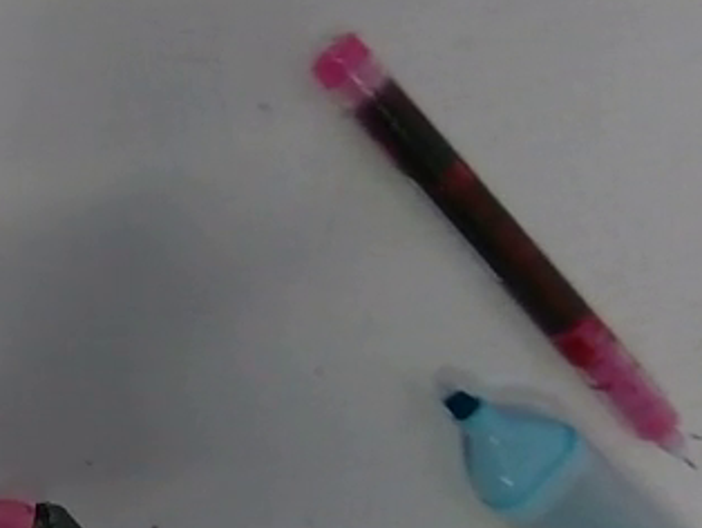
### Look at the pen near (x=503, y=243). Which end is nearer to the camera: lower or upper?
The upper end.

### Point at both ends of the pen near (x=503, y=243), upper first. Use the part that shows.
(x=330, y=44) and (x=695, y=466)

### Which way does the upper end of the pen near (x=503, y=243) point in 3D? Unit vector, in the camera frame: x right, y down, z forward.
(-0.61, -0.70, -0.38)

